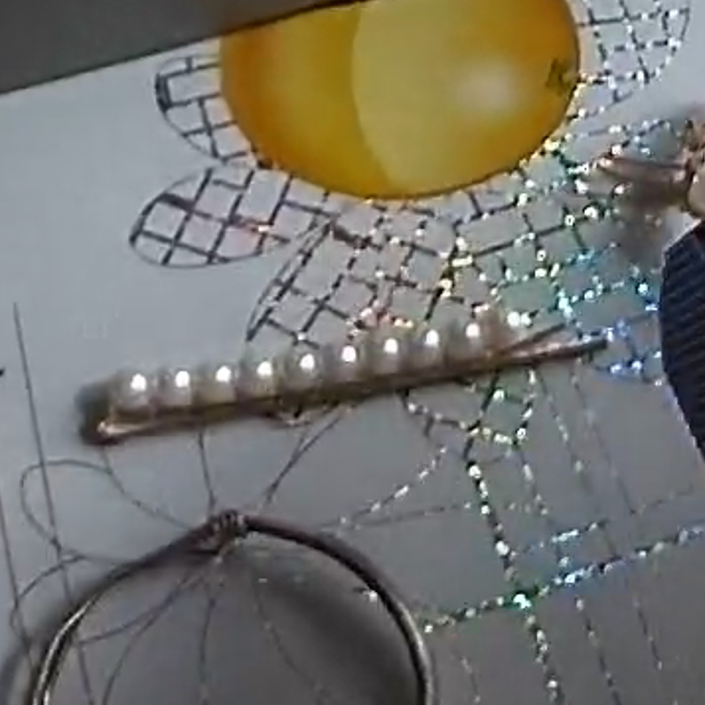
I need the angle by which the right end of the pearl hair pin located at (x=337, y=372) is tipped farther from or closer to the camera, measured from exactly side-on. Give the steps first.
Ends: right (x=592, y=318); left (x=79, y=412)
Axis, left to right (right, down, forward): [0.98, -0.18, 0.05]
Result: farther by 2°
